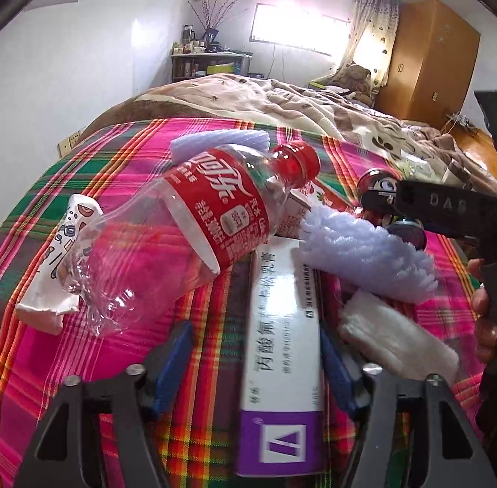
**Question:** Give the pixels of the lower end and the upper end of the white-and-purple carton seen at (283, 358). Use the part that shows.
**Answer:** (281, 478) and (279, 235)

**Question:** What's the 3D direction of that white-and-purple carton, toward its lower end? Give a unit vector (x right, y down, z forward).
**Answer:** x=-0.05, y=0.74, z=-0.67

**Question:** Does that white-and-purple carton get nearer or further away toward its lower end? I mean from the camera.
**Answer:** nearer

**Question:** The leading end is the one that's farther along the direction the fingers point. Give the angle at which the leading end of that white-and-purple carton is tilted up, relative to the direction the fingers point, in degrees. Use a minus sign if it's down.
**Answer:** 38

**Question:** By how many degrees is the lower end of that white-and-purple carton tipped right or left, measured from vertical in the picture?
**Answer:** 0°

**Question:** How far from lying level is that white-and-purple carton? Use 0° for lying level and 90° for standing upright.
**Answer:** 1°

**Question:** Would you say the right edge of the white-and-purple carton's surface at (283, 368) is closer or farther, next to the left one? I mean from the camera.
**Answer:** farther

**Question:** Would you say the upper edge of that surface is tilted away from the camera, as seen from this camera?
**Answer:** yes

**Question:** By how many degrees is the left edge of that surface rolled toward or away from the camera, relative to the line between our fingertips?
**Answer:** 5° toward

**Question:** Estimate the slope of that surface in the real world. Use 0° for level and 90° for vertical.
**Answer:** 2°

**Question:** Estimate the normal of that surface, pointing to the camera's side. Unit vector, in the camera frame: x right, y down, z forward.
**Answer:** x=0.08, y=-0.66, z=-0.74

